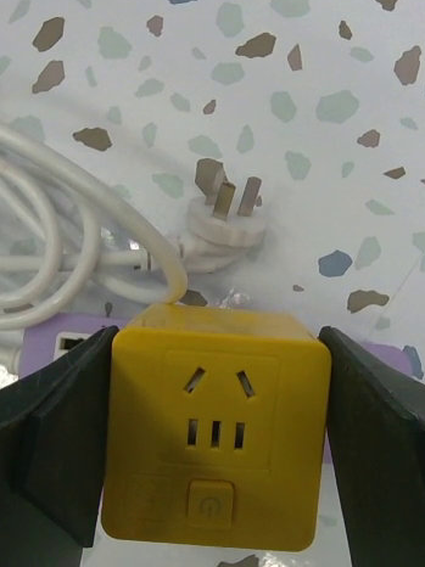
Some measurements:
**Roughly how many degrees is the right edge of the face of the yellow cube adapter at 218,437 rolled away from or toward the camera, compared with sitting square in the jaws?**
0°

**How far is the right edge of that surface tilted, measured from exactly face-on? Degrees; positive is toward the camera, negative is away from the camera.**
1

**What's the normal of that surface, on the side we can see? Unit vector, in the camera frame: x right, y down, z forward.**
[-0.03, -0.02, -1.00]

